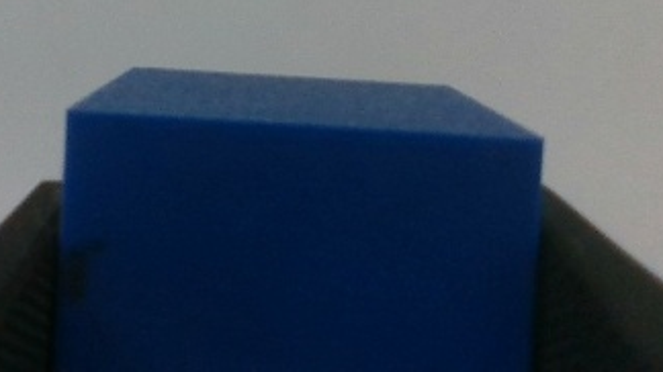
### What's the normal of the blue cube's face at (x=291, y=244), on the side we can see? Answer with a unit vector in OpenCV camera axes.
x=0.12, y=0.16, z=-0.98

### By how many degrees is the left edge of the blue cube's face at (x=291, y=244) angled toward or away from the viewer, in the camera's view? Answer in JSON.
{"direction": "toward", "degrees": 4}

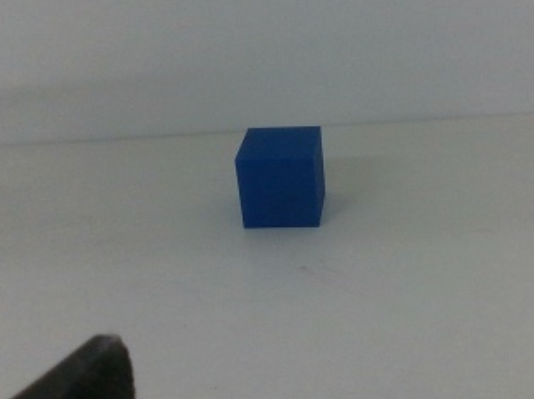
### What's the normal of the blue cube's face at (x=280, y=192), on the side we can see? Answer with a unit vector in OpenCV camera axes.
x=-0.09, y=0.58, z=-0.81

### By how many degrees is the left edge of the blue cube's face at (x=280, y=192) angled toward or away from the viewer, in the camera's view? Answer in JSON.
{"direction": "away", "degrees": 5}

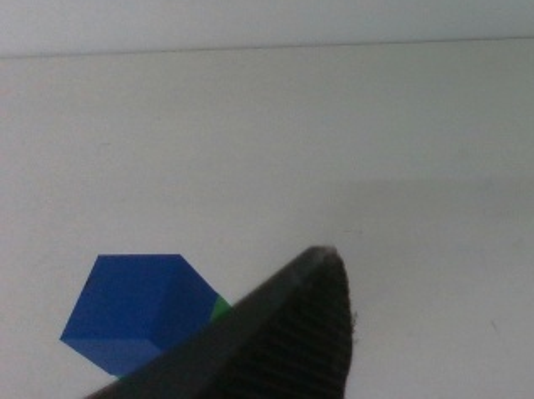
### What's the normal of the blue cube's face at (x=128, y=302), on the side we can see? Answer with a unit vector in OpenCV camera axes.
x=-0.42, y=-0.47, z=-0.77

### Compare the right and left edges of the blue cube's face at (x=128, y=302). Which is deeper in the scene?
The left edge.

